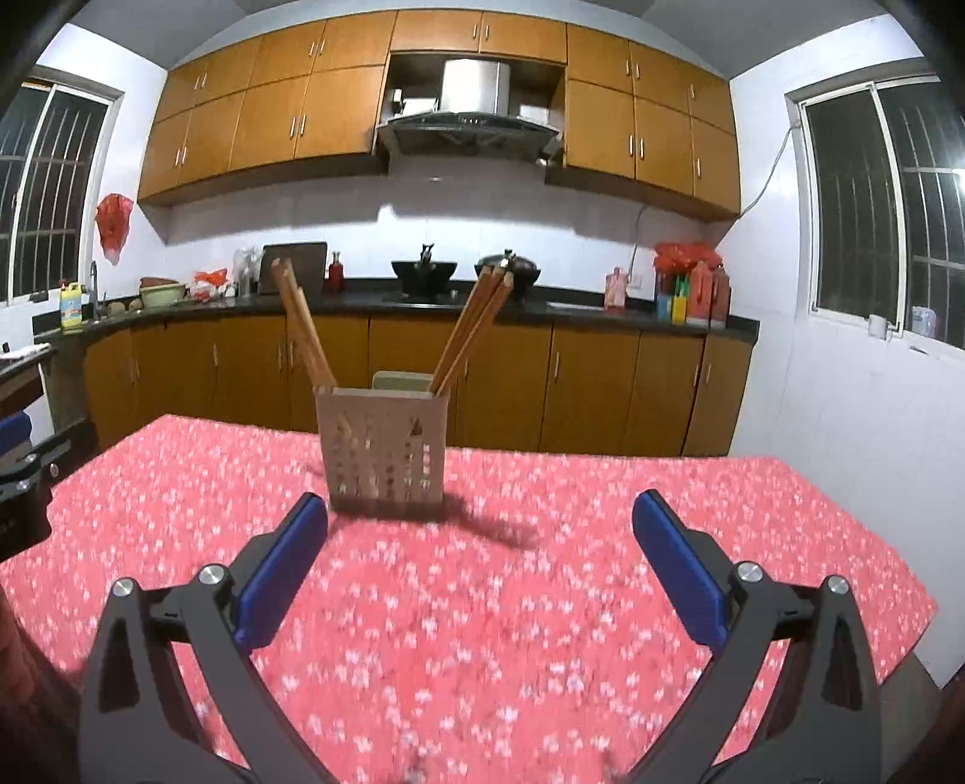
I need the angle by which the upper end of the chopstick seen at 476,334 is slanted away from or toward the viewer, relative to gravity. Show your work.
Ends: upper 514,274; lower 439,394
Axis, lower to upper (right, down, forward): (0.50, -0.73, -0.46)
Up: (0.08, -0.95, -0.30)
Result: 15° toward.
